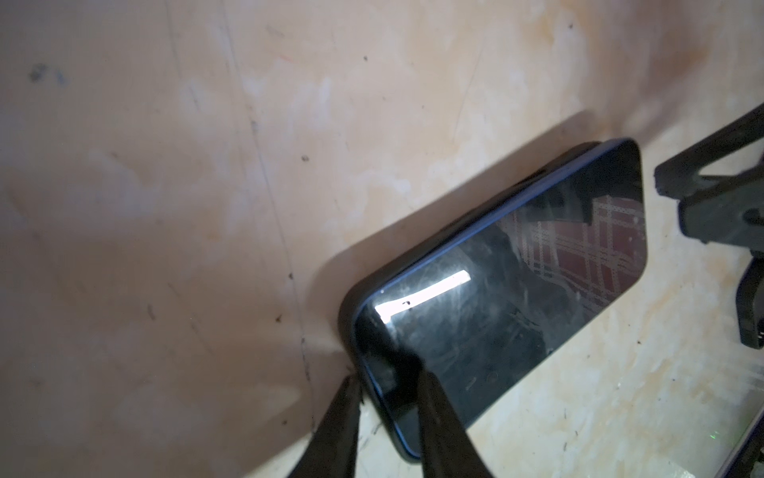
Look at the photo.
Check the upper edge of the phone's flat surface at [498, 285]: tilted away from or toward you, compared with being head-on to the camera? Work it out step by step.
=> Normal (right, down, forward): [0.33, 0.15, -0.93]
Result: toward me
